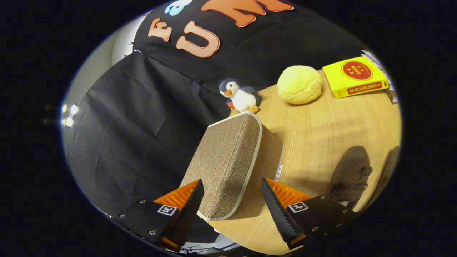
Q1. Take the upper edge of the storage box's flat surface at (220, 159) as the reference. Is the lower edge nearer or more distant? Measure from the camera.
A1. nearer

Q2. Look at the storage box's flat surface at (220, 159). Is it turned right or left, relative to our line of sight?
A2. left

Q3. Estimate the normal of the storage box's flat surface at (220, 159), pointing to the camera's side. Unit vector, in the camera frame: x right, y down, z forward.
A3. [-0.72, -0.51, -0.47]

